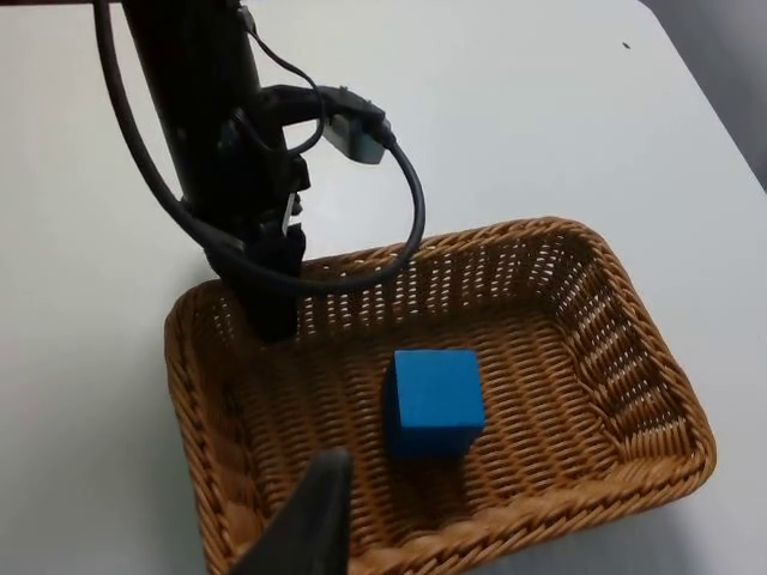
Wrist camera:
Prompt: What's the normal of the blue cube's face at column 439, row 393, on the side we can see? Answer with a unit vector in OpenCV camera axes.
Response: (0.19, -0.53, -0.83)

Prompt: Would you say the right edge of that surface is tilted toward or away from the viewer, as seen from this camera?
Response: Away

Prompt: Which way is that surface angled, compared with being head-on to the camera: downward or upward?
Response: Up

